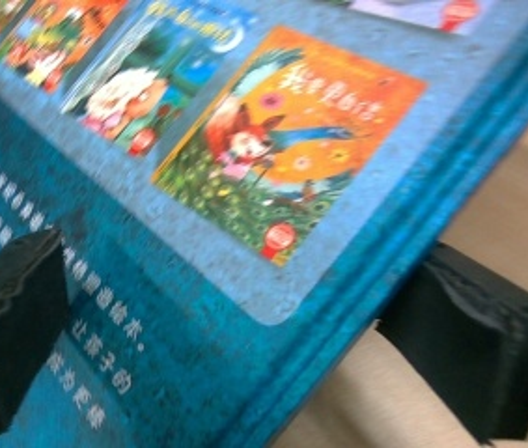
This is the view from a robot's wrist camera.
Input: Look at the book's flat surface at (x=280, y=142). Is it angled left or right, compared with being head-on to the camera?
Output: left
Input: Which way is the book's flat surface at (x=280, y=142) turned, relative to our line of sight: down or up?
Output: up
